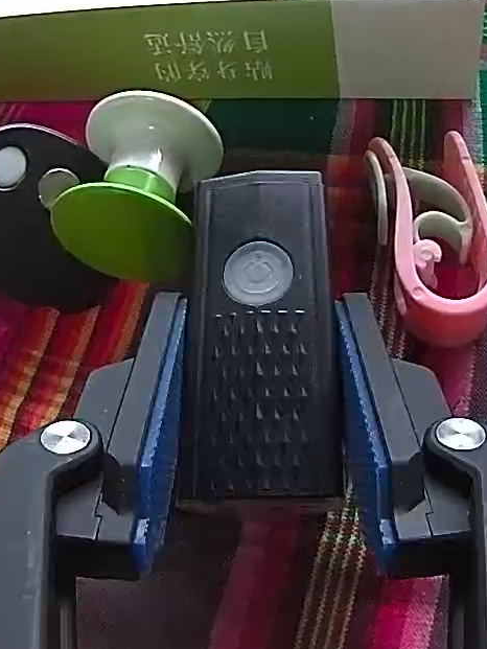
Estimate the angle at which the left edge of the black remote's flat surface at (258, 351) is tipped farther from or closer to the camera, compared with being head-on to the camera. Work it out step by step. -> Normal (right, down, forward): (-0.14, -0.34, -0.93)
Result: farther from the camera by 7 degrees
